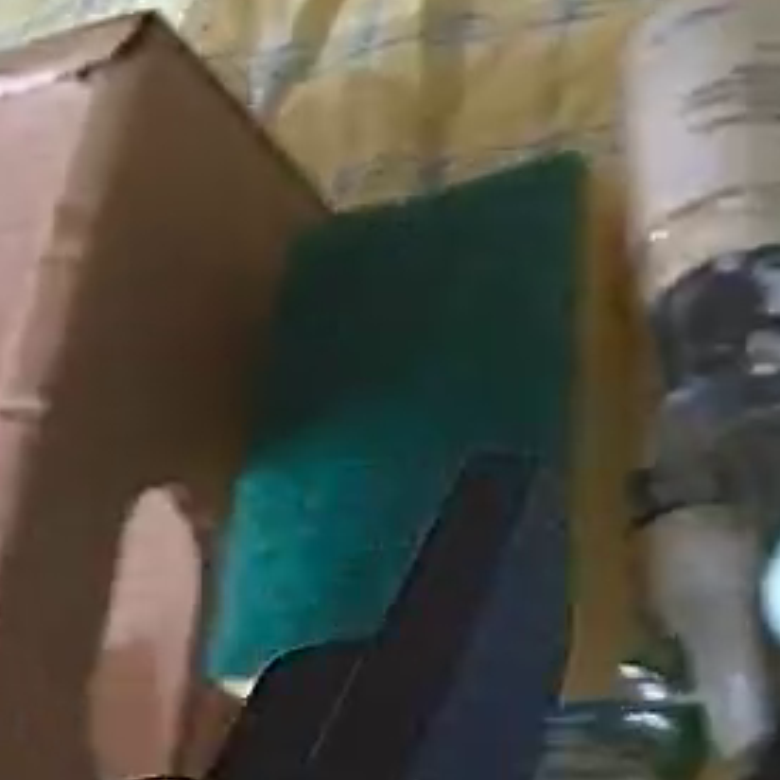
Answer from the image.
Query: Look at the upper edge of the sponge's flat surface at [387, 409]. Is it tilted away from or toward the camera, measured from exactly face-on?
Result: away
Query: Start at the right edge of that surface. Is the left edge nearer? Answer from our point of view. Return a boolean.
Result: false
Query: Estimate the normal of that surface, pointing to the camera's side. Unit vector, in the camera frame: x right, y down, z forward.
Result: (-0.52, -0.47, -0.71)
